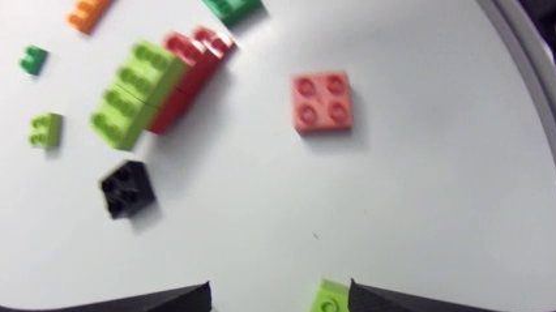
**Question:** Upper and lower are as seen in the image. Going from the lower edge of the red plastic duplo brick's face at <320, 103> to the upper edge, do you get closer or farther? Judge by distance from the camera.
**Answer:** Farther.

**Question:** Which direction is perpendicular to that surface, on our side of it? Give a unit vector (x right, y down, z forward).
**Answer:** (-0.22, -0.12, -0.97)

